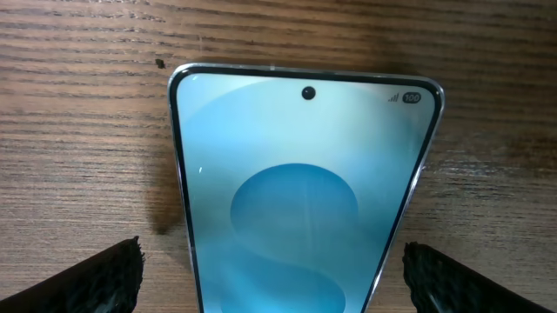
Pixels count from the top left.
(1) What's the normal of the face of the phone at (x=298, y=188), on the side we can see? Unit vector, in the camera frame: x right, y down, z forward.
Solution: [0.02, 0.48, -0.88]
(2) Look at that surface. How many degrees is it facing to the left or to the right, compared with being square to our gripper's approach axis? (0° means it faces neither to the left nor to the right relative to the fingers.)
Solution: right by 1°
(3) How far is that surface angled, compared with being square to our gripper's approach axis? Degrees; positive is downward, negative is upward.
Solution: 3
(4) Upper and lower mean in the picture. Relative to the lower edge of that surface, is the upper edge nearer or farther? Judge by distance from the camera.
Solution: nearer
